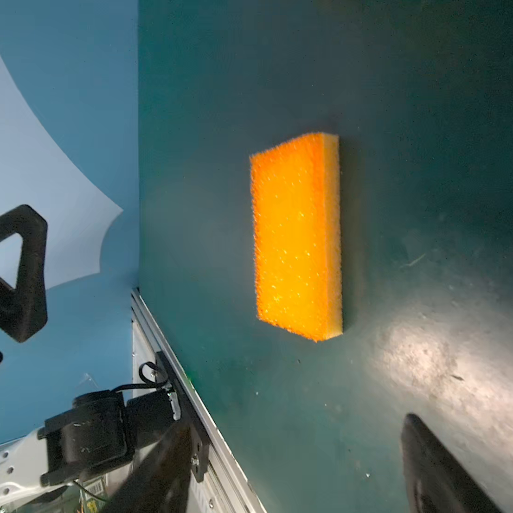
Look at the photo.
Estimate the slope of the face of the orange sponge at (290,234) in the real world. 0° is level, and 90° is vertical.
2°
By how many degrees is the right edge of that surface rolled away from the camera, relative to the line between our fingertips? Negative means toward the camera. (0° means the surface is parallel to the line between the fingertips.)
-51
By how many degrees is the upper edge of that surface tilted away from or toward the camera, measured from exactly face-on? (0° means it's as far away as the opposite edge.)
4° toward the camera
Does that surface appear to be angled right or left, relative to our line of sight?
left
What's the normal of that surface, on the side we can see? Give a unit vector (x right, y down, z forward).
(-0.83, 0.08, -0.55)
